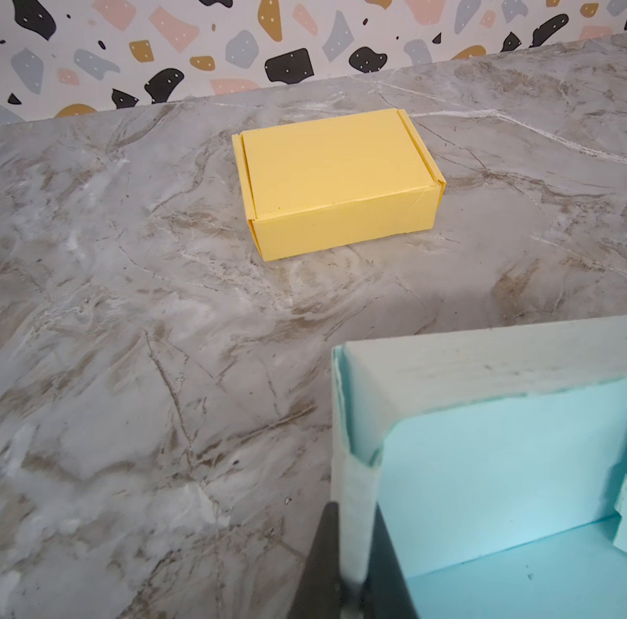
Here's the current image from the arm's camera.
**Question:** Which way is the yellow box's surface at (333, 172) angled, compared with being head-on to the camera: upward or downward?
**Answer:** Up

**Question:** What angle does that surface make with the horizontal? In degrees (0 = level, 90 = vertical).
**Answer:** 1°

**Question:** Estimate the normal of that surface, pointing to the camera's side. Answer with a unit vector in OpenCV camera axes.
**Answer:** [-0.08, -0.53, -0.85]

